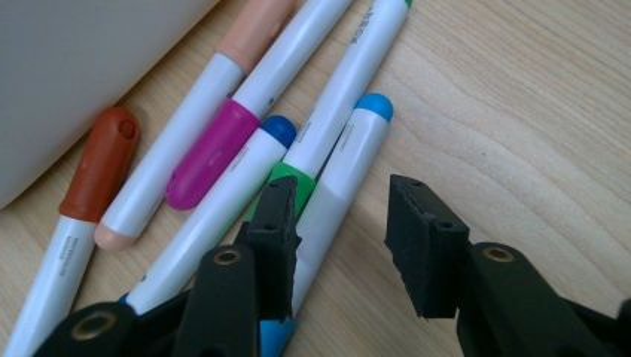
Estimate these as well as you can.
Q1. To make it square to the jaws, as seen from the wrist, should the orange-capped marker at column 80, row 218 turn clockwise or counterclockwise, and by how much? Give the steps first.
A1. Ends: upper column 121, row 108; lower column 28, row 354
Axis, lower to upper (right, down, forward): [0.30, -0.95, 0.08]
Fingers: [-0.01, -0.31, 0.95]
Result: Turn it 18 degrees CCW.

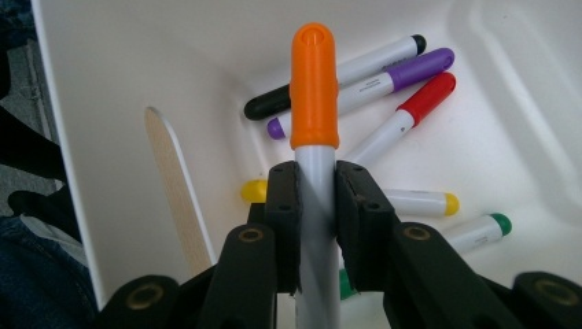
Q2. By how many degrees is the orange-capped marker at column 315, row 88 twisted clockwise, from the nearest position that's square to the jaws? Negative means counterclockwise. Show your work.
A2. Ends: upper column 316, row 22; lower column 314, row 148
Axis, lower to upper (right, down, forward): [0.03, -0.99, 0.12]
Fingers: [-0.01, -0.31, 0.95]
Result: 2

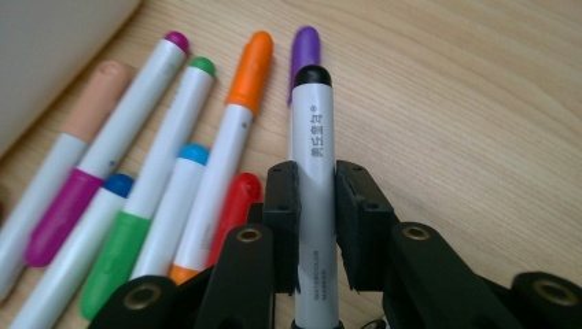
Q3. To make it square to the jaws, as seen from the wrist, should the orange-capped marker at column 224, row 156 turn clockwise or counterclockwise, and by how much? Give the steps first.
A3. Ends: upper column 266, row 32; lower column 182, row 284
Axis, lower to upper (right, down, forward): [0.26, -0.94, 0.23]
Fingers: [-0.01, -0.31, 0.95]
Result: Turn it 17 degrees CCW.

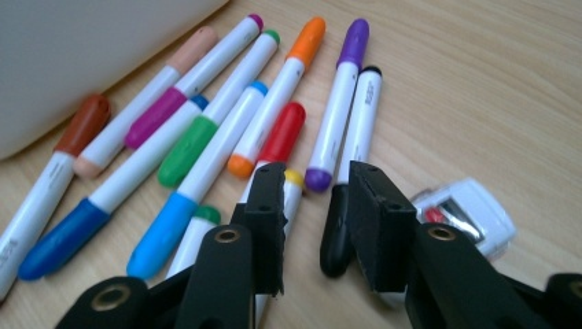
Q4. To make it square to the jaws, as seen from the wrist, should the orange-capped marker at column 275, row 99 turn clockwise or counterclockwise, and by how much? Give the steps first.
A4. Ends: upper column 321, row 18; lower column 233, row 174
Axis, lower to upper (right, down, forward): [0.40, -0.83, 0.38]
Fingers: [-0.01, -0.31, 0.95]
Result: Turn it 31 degrees CCW.

